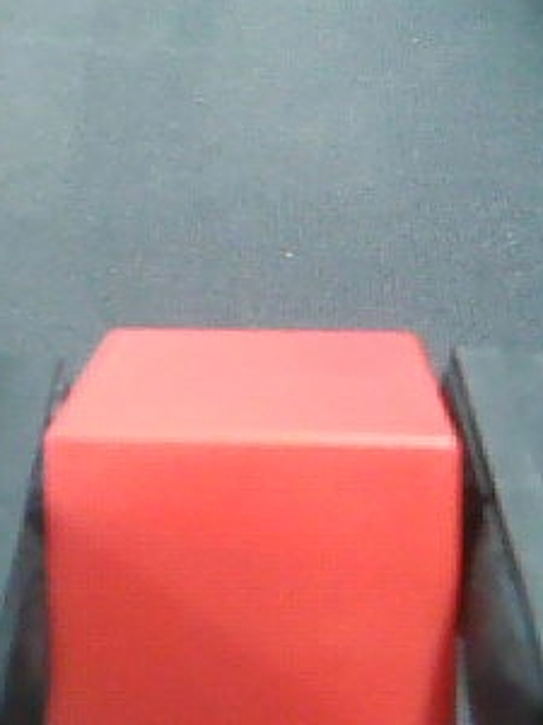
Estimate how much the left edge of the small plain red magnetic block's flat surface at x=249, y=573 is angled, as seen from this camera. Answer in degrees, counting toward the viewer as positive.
-1
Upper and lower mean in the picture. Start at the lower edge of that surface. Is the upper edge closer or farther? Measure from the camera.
Closer
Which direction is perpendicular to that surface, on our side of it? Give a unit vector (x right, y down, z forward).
(0.00, 0.41, -0.91)
